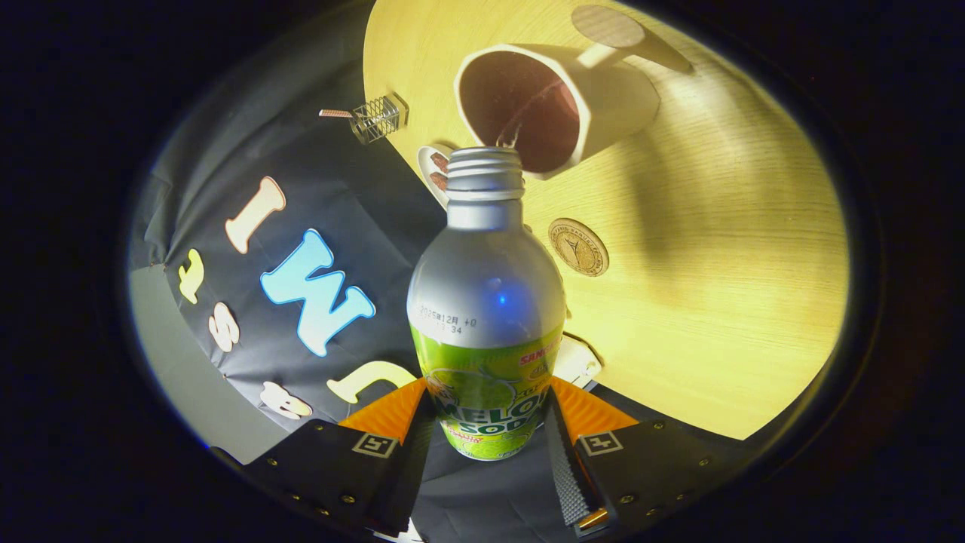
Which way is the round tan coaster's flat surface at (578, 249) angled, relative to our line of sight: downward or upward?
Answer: Downward.
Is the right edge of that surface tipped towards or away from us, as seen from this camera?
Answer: Towards us.
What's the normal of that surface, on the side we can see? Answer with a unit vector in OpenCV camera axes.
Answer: [-0.74, 0.63, -0.24]
